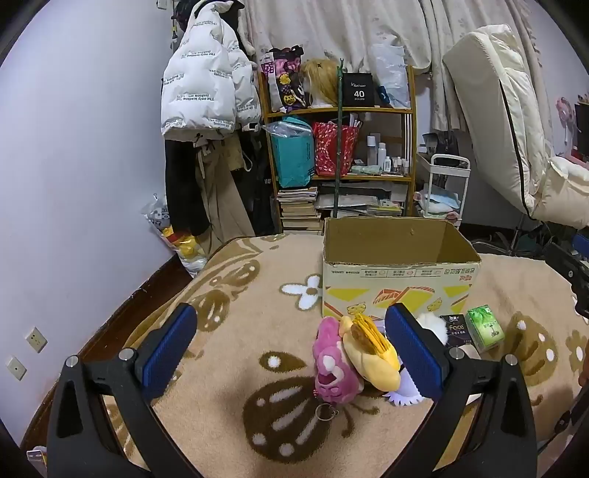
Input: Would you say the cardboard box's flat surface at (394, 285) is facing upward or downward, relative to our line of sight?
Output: down
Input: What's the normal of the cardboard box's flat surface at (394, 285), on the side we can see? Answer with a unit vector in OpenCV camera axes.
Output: (-0.14, 0.51, -0.85)
